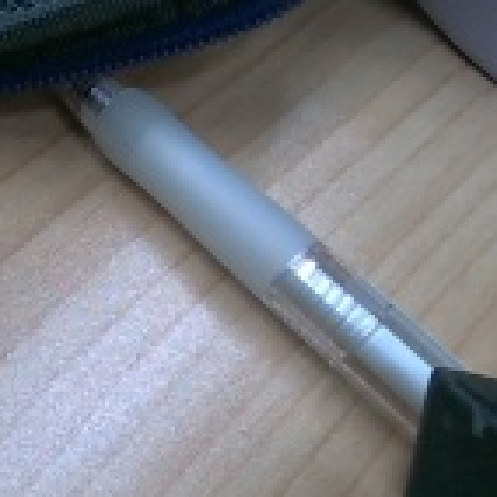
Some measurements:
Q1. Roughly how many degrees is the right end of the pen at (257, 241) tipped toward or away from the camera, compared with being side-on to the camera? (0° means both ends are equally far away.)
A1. Toward by 18°.

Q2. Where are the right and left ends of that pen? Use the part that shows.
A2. (440, 406) and (80, 82)

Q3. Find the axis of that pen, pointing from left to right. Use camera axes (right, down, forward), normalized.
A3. x=0.71, y=0.65, z=-0.28

